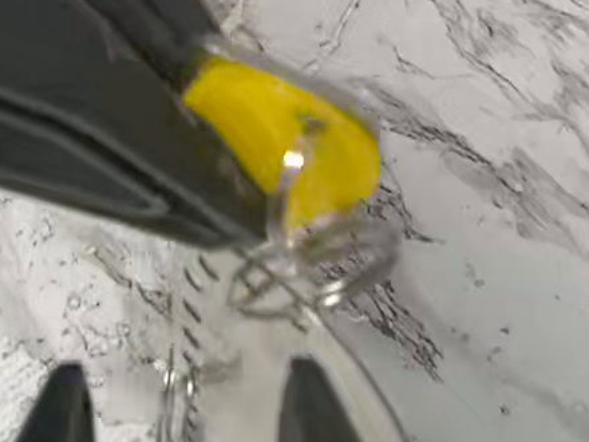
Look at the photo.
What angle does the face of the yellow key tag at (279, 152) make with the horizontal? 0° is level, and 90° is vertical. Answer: 87°.
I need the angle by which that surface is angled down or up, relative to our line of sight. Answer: Down by 54°.
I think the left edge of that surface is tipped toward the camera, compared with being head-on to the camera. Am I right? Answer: Nope.
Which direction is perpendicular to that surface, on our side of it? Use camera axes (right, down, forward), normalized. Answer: [-0.28, 0.81, -0.51]
